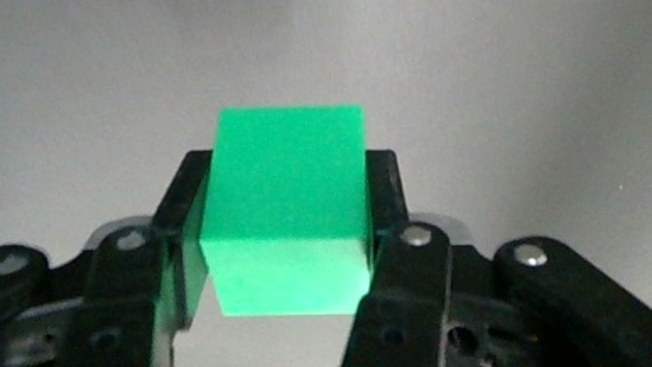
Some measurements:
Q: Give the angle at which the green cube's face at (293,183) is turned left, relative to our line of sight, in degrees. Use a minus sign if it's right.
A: 4
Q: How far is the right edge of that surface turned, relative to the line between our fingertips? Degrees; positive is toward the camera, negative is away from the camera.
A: 0
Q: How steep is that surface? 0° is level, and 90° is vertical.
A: 89 degrees
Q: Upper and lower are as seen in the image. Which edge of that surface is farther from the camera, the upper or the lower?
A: upper
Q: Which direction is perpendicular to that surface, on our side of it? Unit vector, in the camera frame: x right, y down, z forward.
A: x=-0.03, y=-0.53, z=-0.85
